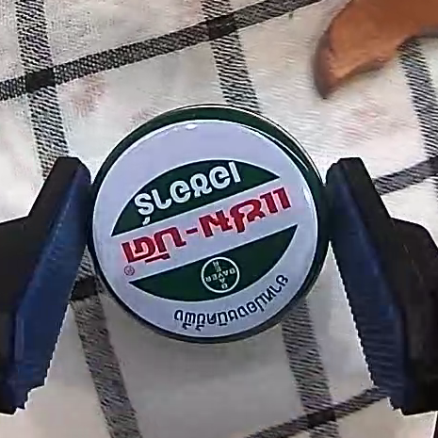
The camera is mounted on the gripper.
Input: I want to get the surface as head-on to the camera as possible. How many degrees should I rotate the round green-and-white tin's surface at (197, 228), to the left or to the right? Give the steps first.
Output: Normal (right, down, forward): [-0.07, 0.13, -0.99]
Result: Turn it to the right by 6 degrees.
